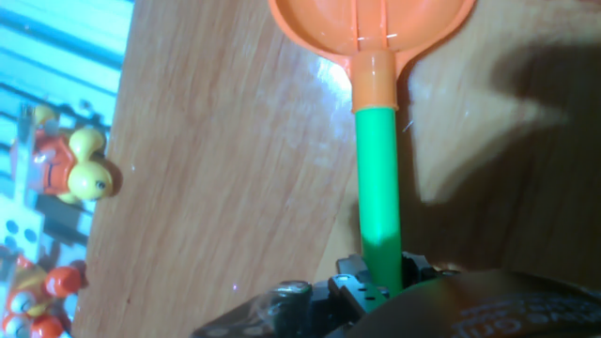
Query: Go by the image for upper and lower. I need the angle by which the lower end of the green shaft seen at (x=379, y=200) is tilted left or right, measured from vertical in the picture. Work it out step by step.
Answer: Ends: lower (x=383, y=295); upper (x=375, y=107)
Result: Right by 3 degrees.
